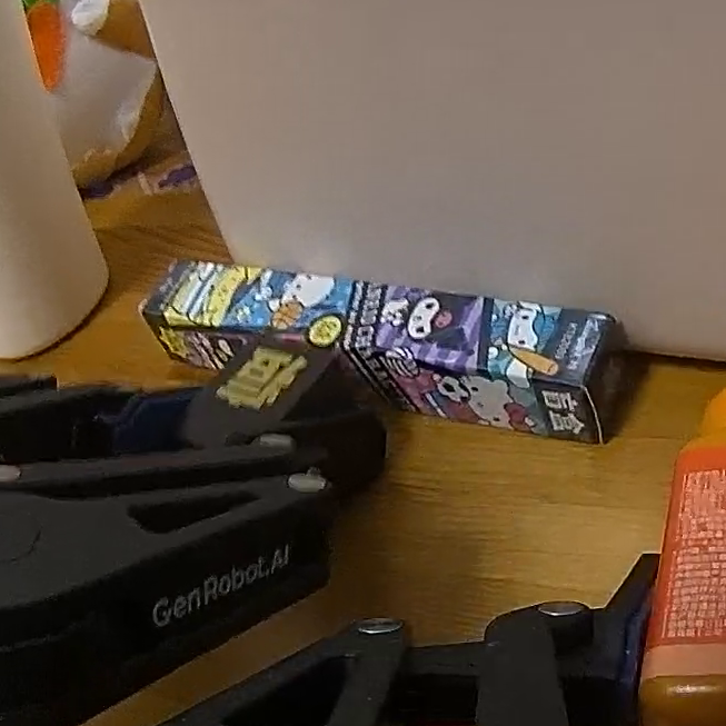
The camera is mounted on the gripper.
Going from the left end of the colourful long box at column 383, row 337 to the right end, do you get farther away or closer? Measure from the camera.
closer
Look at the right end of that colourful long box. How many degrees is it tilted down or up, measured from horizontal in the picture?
13° down
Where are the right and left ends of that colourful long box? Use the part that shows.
column 624, row 393 and column 148, row 280
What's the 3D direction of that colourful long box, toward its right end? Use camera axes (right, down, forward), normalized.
(0.81, 0.20, -0.55)
